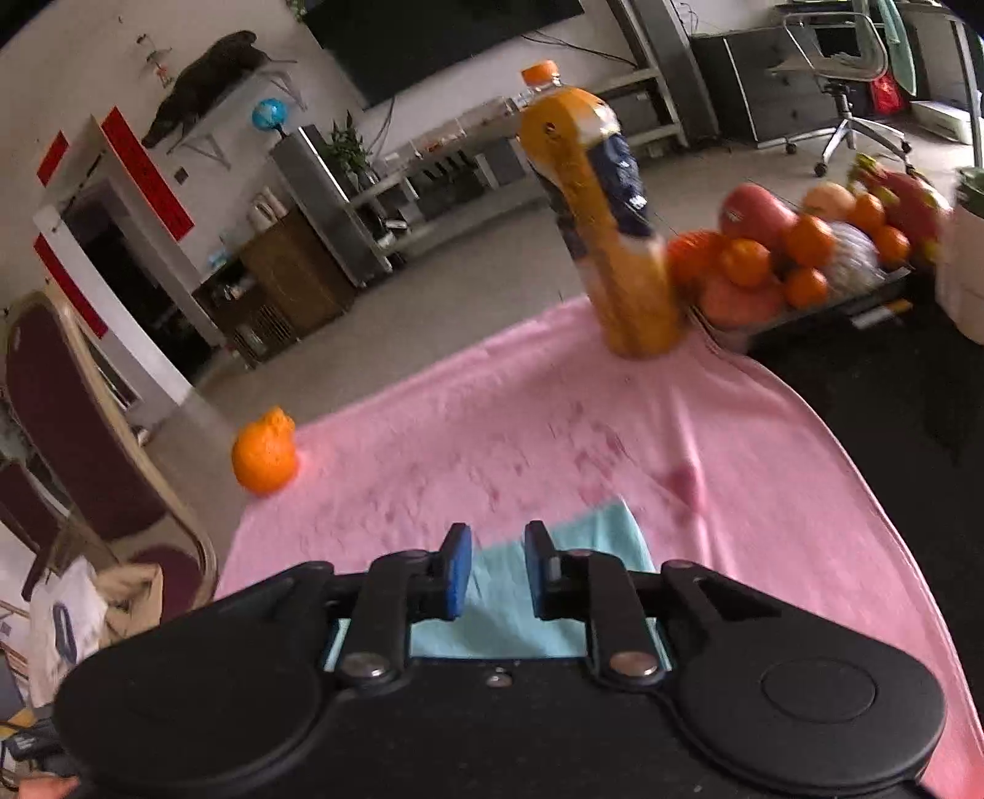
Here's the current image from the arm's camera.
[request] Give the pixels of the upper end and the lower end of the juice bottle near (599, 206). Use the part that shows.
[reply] (536, 64) and (649, 356)
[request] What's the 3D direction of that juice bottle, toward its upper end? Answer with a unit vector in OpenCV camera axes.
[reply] (-0.43, -0.71, -0.55)
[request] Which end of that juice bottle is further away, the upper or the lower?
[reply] the lower end
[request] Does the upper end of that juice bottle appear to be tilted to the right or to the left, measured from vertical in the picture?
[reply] to the left
